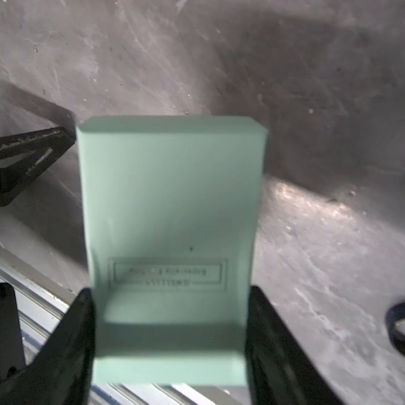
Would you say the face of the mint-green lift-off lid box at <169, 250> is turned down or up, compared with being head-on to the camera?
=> down
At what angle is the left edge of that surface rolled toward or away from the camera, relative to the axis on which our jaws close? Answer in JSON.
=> {"direction": "away", "degrees": 1}
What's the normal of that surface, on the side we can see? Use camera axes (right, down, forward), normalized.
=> x=0.11, y=0.34, z=-0.94
